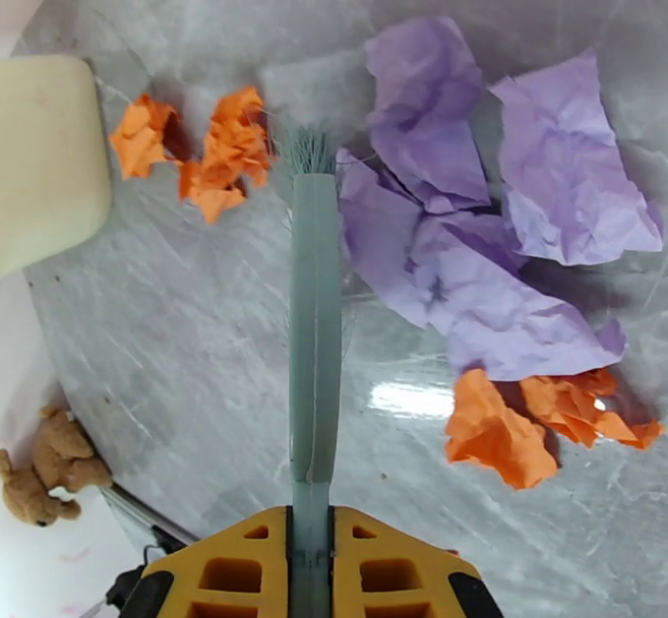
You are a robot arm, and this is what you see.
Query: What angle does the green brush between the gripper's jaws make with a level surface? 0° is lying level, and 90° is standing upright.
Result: 25°
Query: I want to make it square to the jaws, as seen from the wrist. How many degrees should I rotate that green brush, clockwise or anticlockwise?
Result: turn it anticlockwise by 2°
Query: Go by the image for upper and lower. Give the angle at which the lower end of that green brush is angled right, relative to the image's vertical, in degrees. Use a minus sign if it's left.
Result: -1
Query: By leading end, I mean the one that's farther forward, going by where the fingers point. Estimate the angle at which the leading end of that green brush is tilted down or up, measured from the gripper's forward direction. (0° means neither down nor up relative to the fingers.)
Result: up by 58°
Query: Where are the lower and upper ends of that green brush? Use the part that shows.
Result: [308, 617] and [319, 127]
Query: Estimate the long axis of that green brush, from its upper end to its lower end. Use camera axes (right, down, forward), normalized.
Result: (-0.02, 1.00, -0.09)
